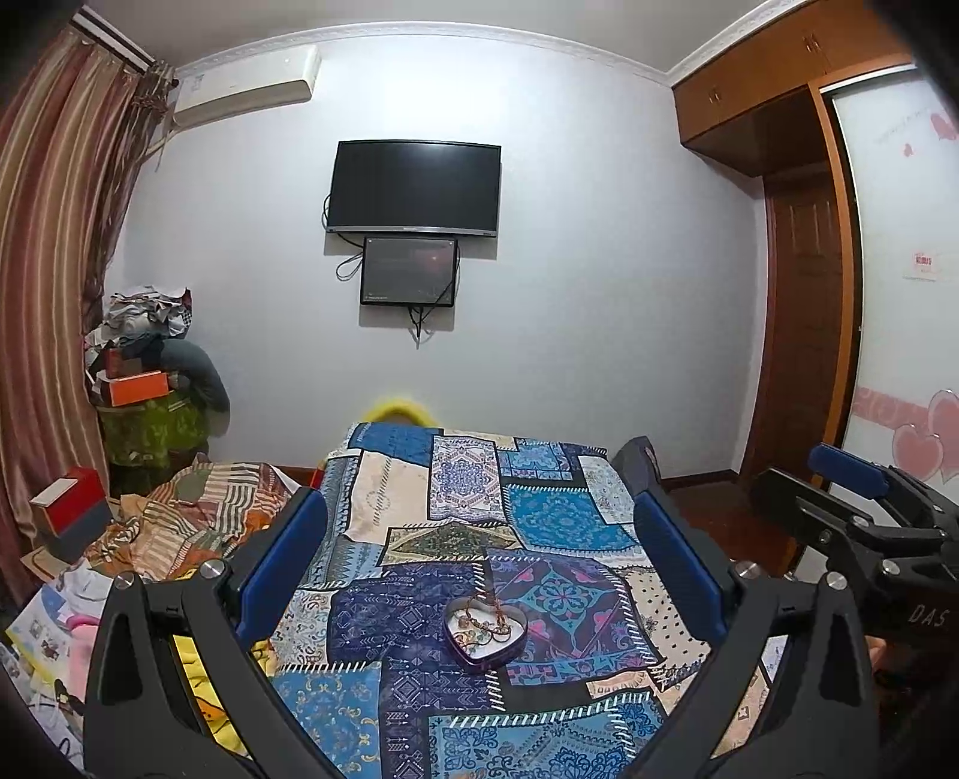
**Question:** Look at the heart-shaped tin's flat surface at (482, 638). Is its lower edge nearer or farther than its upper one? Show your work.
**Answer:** Normal (right, down, forward): x=0.01, y=-0.98, z=-0.19
Result: Nearer

